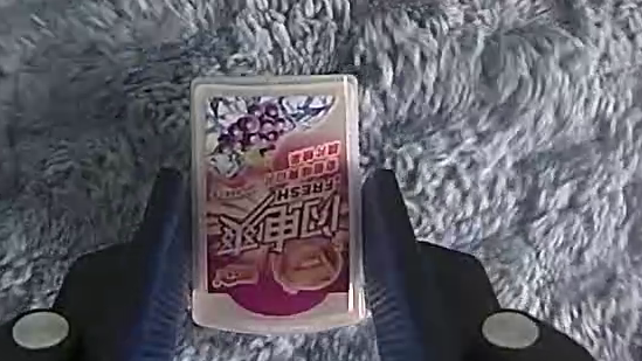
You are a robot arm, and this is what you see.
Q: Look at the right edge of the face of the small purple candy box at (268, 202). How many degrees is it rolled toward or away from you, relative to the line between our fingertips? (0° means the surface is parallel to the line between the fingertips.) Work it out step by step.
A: Normal (right, down, forward): [0.05, -0.01, -1.00]
Line between the fingertips: [1.00, 0.00, 0.07]
Result: Toward by 1 degree.
